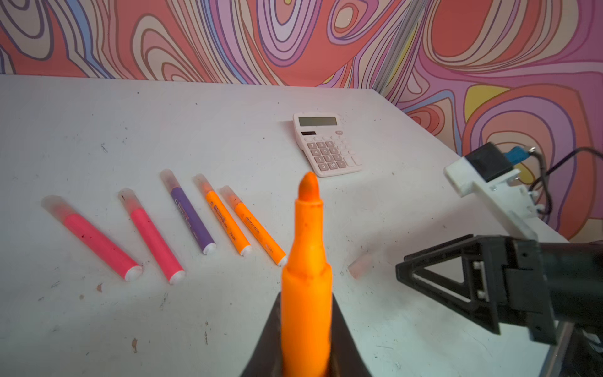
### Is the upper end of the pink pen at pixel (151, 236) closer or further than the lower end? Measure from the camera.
Further

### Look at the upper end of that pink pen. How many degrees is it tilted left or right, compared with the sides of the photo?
Left by 32 degrees

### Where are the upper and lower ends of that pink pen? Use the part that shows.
(122, 189) and (179, 281)

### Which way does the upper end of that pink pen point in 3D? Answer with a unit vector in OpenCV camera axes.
x=-0.71, y=-0.61, z=0.36

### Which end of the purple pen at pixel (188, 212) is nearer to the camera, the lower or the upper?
Lower

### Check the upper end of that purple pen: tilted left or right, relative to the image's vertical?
Left

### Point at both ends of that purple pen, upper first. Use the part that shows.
(163, 169) and (211, 251)

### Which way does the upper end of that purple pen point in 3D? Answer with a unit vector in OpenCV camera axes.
x=-0.65, y=-0.63, z=0.43

